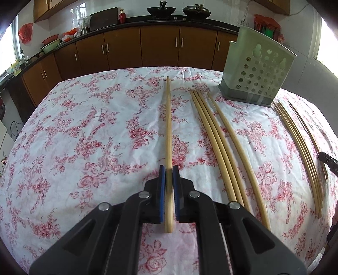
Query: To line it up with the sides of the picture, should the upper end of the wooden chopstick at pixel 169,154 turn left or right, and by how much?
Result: 0°.
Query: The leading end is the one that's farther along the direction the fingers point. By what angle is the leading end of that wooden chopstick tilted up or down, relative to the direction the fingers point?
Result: 36° up.
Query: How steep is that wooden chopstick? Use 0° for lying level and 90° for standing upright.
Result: 1°.
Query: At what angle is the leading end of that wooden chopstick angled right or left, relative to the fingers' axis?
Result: 0°.
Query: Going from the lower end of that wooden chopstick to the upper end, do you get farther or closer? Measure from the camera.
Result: Farther.
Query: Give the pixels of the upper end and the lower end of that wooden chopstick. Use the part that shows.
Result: 168,76 and 169,232
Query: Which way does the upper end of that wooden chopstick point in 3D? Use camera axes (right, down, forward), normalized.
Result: x=-0.01, y=-0.77, z=0.63
